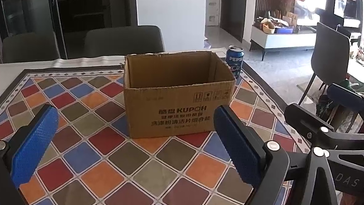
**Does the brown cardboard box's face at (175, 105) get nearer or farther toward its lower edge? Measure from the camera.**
Farther

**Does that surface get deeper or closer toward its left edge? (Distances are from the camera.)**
Closer

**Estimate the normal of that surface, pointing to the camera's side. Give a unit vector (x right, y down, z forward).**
(0.20, 0.65, -0.73)

